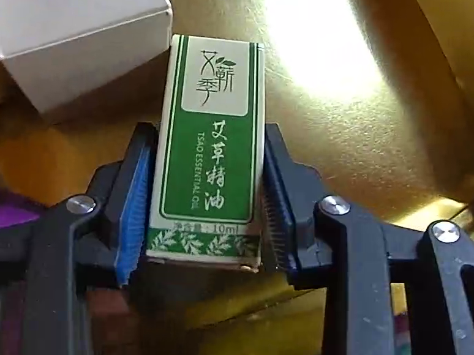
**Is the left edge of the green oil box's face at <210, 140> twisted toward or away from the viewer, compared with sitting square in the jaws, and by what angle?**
Toward the viewer by 1°

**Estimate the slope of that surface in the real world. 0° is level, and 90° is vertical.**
9°

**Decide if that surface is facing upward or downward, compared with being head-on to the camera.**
Upward

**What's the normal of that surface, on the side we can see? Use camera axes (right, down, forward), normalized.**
[0.11, -0.27, -0.96]

